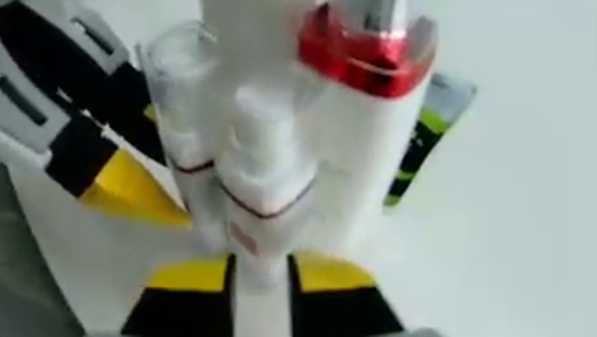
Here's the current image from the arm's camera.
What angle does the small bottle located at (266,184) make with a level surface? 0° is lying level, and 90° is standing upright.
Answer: 81 degrees
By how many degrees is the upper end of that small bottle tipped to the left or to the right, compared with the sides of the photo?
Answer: Left by 1 degree
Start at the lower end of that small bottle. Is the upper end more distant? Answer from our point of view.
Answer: Nope
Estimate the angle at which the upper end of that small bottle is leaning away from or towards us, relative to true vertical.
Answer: Away by 9 degrees
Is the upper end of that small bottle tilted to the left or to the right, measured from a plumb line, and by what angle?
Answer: Right by 1 degree
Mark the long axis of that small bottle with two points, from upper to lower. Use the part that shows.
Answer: (265,81) and (268,286)
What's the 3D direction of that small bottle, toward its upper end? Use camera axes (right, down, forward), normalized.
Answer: (0.04, -0.71, -0.70)
